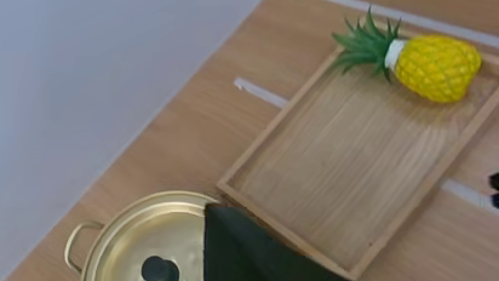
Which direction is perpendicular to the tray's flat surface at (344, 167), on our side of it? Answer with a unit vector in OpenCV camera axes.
(-0.23, -0.50, -0.83)
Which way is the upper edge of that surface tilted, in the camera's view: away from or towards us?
away from us
